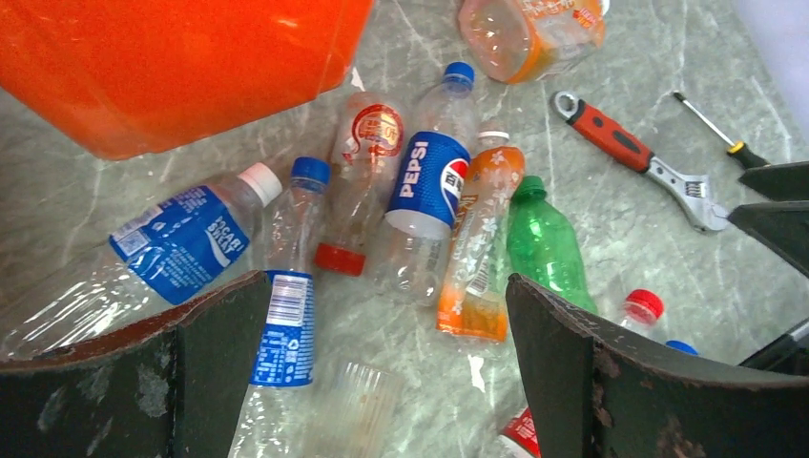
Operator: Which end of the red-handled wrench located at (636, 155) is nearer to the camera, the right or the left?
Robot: The left end.
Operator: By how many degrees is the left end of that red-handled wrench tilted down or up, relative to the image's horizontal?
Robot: Up by 35°.
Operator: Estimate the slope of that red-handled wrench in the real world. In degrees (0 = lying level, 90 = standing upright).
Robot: 0°.
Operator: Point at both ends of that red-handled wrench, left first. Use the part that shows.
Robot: (553, 97) and (731, 222)
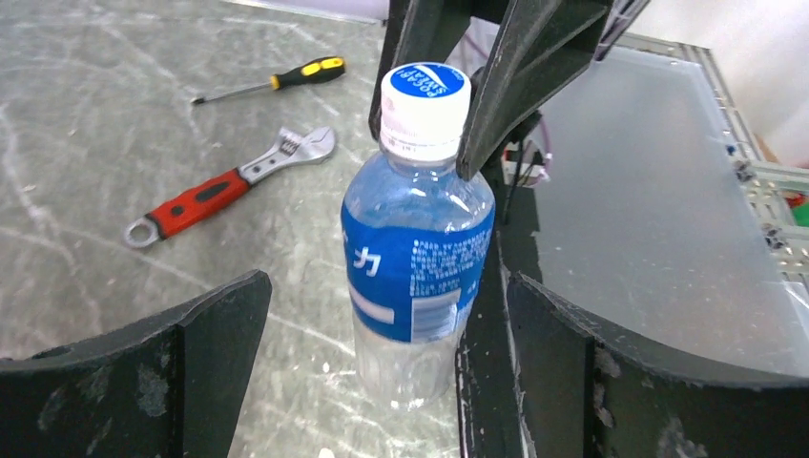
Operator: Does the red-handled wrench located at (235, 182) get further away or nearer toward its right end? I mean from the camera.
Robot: Further away.
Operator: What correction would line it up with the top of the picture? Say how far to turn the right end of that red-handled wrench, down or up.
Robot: Turn it down by 30°.
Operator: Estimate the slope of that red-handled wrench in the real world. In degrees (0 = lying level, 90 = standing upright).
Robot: 1°.
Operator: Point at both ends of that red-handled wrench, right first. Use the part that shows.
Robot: (331, 128) and (127, 244)
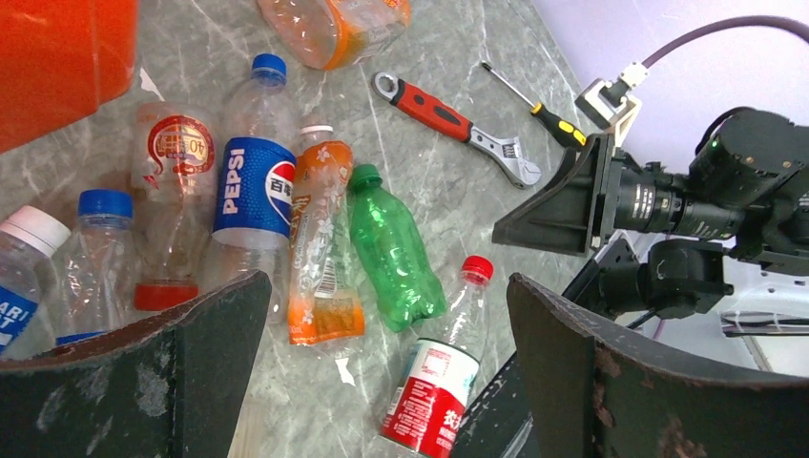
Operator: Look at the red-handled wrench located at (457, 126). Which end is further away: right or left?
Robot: The right end.
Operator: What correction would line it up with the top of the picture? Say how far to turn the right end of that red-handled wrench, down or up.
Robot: Turn it up by 31°.
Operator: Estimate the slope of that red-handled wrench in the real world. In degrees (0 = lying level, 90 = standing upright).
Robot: 1°.
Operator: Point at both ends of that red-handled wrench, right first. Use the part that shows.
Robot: (540, 176) and (373, 77)
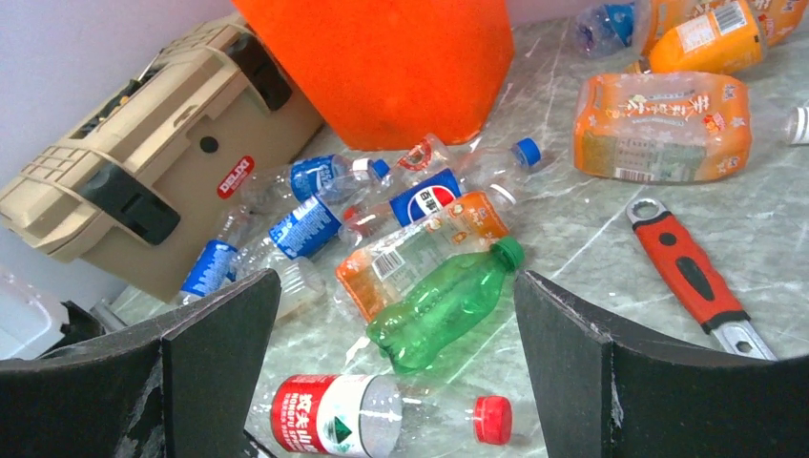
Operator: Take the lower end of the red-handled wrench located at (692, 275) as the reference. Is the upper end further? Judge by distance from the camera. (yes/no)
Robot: Yes.
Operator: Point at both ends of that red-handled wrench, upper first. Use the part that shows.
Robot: (637, 199) and (758, 366)
